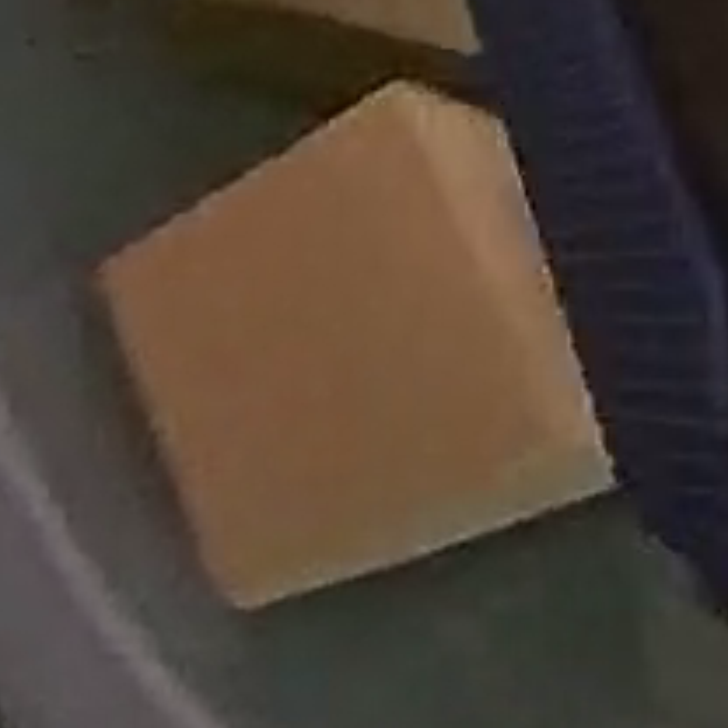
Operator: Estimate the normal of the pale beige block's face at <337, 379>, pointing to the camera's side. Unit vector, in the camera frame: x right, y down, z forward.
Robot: [-0.32, 0.01, -0.95]
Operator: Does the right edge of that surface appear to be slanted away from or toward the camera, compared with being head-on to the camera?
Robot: Toward the camera.
